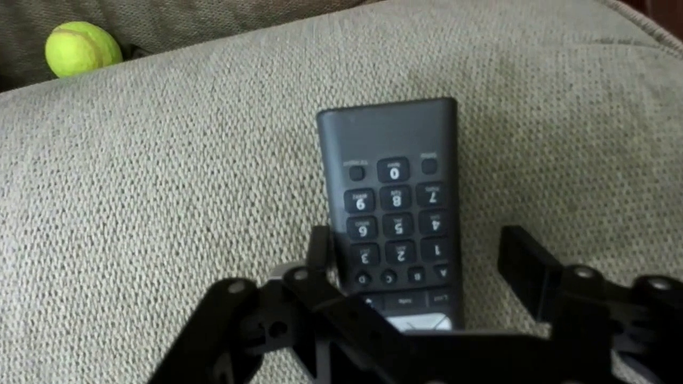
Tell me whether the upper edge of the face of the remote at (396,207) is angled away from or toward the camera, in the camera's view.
toward the camera
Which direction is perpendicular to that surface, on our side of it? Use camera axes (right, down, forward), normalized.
[-0.04, 0.15, -0.99]
